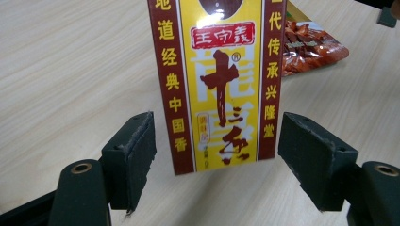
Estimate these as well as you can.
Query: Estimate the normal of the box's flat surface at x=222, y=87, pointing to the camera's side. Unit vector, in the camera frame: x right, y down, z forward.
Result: x=0.12, y=0.30, z=-0.95
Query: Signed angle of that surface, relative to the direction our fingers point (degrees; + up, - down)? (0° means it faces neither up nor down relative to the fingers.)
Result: 0
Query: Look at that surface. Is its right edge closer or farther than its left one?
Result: Farther.
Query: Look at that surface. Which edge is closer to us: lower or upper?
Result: The upper edge.
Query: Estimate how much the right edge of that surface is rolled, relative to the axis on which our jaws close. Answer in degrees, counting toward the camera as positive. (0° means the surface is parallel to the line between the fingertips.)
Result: -7
